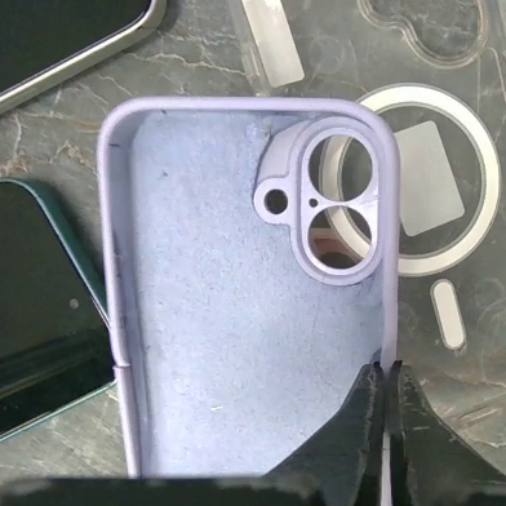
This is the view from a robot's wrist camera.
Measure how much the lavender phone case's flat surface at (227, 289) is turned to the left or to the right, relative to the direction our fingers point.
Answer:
Right by 2 degrees
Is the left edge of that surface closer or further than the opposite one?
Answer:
Further
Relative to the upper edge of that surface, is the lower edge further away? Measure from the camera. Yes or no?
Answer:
Yes
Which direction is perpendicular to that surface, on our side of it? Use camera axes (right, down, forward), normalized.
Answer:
(-0.20, 0.21, -0.96)
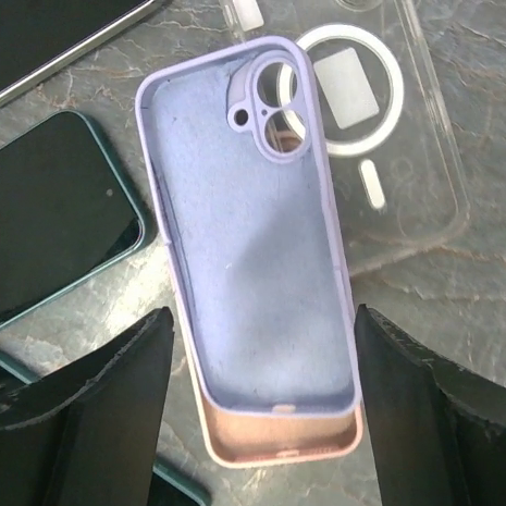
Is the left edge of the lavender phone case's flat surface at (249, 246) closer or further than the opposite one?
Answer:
Further
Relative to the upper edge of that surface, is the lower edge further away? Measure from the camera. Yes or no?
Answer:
Yes
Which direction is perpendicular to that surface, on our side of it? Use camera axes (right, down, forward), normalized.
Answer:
(-0.39, 0.22, -0.90)
